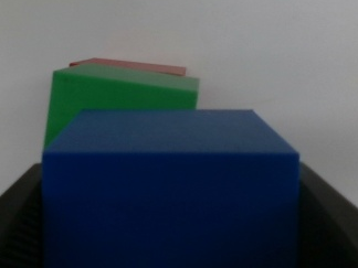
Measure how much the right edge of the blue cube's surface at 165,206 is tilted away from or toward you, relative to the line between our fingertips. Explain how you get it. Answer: Normal (right, down, forward): (0.11, 0.21, -0.97)
Line between the fingertips: (1.00, 0.00, 0.06)
Result: away by 3°
